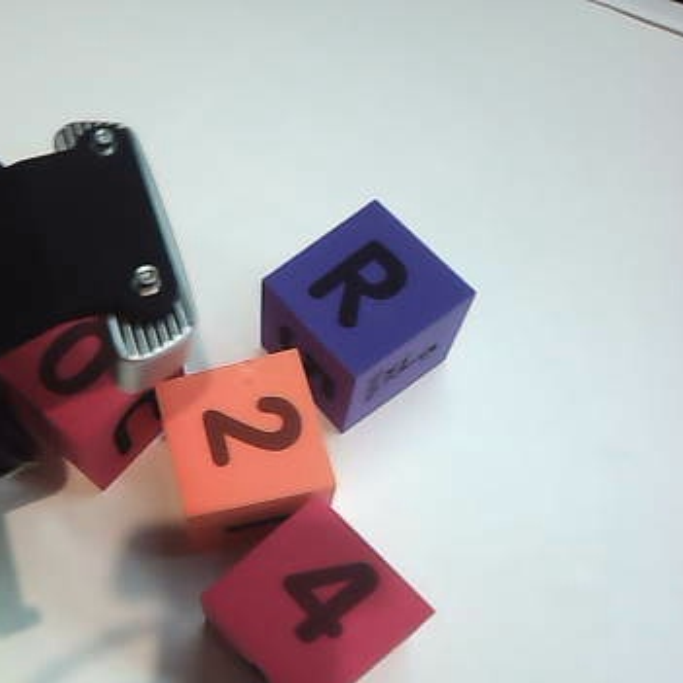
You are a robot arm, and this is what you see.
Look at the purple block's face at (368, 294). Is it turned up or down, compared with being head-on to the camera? up
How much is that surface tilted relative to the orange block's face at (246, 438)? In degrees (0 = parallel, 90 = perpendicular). 1°
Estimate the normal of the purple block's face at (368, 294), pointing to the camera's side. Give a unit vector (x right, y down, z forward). (0.08, -0.45, -0.89)
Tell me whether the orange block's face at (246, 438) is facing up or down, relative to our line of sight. up
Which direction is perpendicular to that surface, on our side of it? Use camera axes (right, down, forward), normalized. (0.09, -0.45, -0.89)
